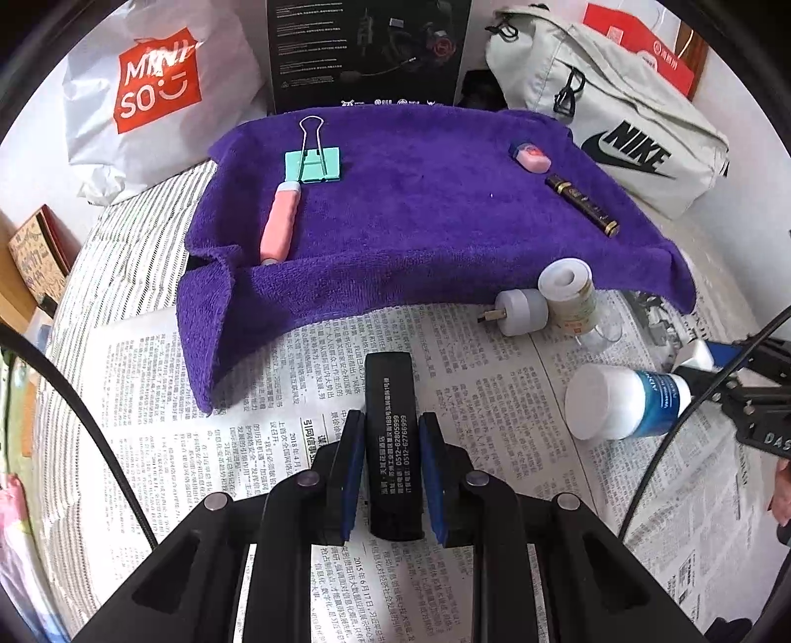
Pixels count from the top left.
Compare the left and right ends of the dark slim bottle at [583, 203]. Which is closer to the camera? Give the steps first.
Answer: Ends: right [616, 234]; left [547, 175]
Axis, left to right (right, down, forward): [0.58, 0.72, -0.38]
Result: Right.
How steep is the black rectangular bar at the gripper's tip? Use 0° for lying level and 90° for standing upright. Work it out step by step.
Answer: Ends: upper [389, 351]; lower [396, 541]
Axis, lower to upper (right, down, forward): [-0.04, -0.84, 0.54]
Up: [0.08, -0.50, -0.86]
Result: 3 degrees.
